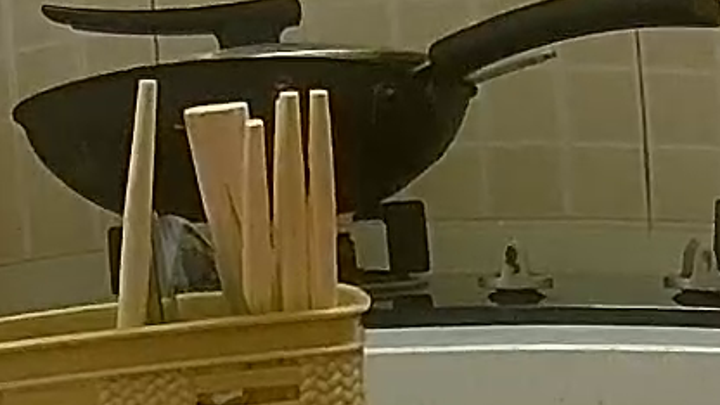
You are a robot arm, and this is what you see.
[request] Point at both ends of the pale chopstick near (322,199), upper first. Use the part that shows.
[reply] (318,89) and (324,310)
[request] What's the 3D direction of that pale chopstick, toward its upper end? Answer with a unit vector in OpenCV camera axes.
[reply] (0.00, -0.93, -0.36)
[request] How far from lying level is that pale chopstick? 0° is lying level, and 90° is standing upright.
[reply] 69°
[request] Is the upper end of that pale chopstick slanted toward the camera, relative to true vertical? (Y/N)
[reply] Y
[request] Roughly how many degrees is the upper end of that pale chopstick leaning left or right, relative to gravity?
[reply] Right by 3°
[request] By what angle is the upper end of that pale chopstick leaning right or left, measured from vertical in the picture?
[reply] Left by 2°
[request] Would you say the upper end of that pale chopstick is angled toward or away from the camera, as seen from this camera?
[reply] Toward
